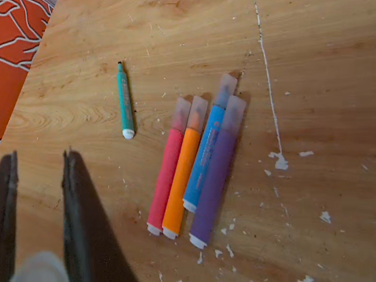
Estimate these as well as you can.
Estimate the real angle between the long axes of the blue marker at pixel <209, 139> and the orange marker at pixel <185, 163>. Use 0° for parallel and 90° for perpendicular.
5 degrees.

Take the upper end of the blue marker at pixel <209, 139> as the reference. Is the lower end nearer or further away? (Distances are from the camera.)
Nearer.

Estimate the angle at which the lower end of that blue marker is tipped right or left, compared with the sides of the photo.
17 degrees left.

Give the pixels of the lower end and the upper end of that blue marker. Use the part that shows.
<187, 209> and <229, 75>

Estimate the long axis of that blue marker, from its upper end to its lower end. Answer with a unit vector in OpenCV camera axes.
(-0.39, 0.91, -0.17)

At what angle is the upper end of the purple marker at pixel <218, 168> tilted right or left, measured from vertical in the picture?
15 degrees right.

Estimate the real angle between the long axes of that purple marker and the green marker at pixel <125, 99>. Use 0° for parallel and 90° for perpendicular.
38 degrees.

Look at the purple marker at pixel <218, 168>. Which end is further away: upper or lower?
Upper.

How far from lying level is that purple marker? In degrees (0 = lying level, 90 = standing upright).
1 degree.

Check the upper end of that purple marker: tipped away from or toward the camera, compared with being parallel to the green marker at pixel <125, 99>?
Toward.

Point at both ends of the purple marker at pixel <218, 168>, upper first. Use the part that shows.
<237, 97> and <197, 247>

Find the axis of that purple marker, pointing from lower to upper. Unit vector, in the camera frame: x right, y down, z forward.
(0.37, -0.91, 0.17)

